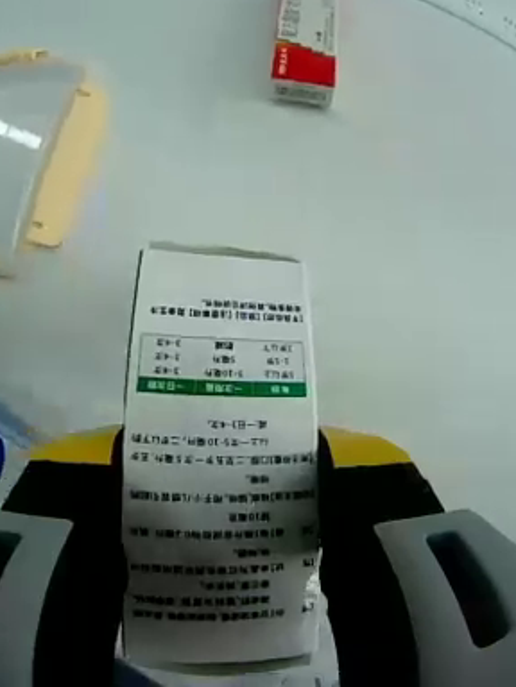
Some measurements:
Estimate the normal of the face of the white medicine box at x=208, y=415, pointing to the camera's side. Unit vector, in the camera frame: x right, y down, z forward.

(0.17, -0.22, -0.96)

